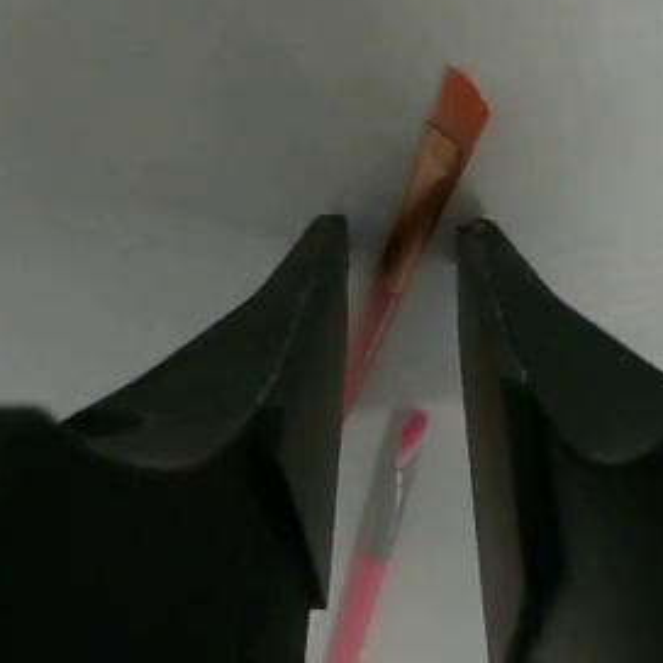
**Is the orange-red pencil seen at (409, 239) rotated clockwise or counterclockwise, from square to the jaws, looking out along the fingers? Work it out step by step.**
Ends: upper (476, 76); lower (338, 409)
Axis, lower to upper (right, down, forward): x=0.25, y=-0.66, z=-0.71
Fingers: x=0.04, y=-0.89, z=0.45
Result: clockwise

